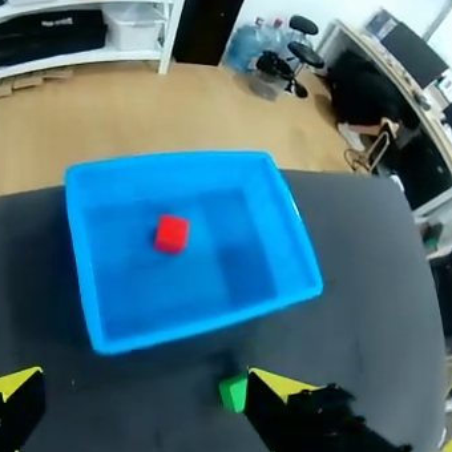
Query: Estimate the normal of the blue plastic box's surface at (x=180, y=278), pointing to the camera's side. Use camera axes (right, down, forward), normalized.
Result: [0.41, -0.39, -0.83]
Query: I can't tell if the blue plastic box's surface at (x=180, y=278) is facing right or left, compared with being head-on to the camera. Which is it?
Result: Right.
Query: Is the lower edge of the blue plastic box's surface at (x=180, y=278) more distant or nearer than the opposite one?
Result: Nearer.
